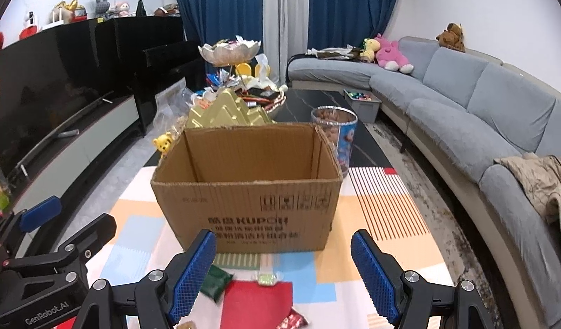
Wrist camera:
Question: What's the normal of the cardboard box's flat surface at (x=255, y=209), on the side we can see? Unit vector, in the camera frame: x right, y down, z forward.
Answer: [0.04, 0.60, -0.80]

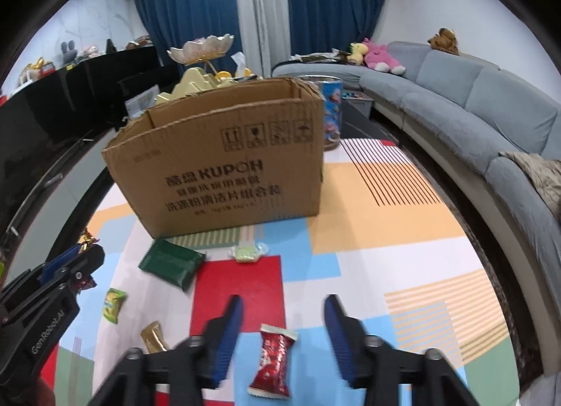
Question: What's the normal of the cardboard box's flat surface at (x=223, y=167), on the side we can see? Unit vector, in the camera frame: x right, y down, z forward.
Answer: [0.11, 0.67, -0.73]

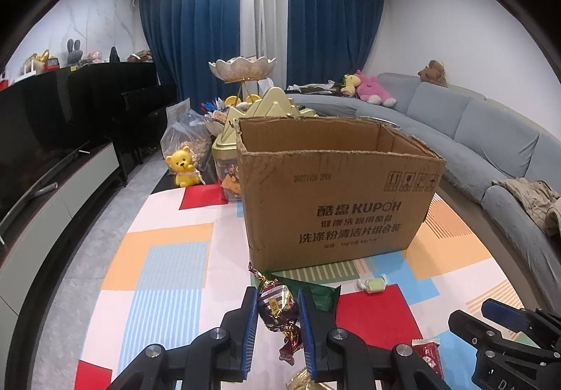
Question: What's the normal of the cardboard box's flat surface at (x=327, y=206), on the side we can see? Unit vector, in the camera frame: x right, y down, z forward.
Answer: [0.18, 0.54, -0.82]

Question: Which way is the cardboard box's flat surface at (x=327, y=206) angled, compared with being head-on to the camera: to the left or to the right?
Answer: To the right.

